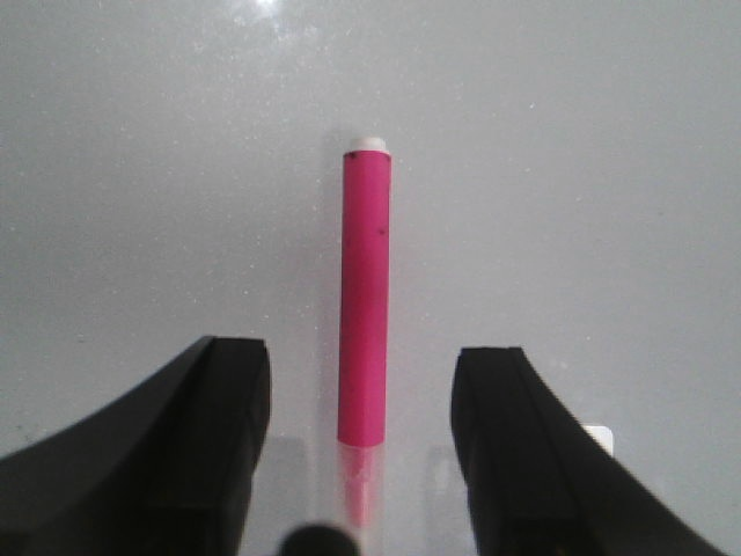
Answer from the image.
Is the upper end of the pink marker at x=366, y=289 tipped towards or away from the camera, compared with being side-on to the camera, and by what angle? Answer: towards the camera by 2 degrees
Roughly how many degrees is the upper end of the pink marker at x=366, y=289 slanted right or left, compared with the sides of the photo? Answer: right by 1 degree
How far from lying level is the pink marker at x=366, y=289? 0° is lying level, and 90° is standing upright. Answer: 1 degree
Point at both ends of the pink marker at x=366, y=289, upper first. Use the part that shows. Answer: x=368, y=138 and x=363, y=446
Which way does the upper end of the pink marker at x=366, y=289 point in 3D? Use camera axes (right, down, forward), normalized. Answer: [0.01, -1.00, -0.02]
